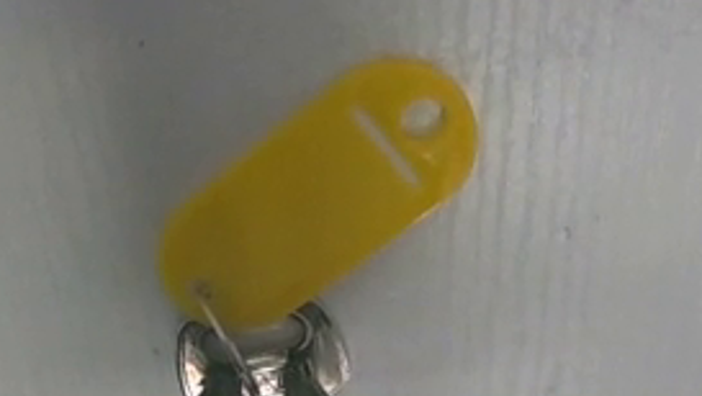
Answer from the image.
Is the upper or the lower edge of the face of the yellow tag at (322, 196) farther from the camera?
the lower edge
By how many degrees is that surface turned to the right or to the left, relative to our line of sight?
1° to the right
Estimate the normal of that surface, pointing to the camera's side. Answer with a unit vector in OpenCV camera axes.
x=0.03, y=0.40, z=-0.92
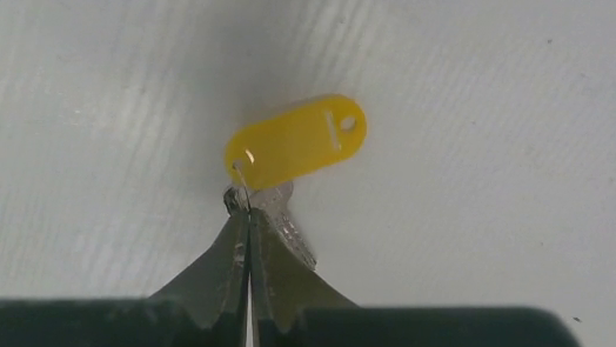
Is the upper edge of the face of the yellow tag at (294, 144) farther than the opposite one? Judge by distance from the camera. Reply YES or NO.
NO
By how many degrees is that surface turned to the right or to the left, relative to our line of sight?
6° to the right
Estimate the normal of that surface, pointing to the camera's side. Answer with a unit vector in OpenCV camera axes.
x=0.13, y=0.36, z=-0.92
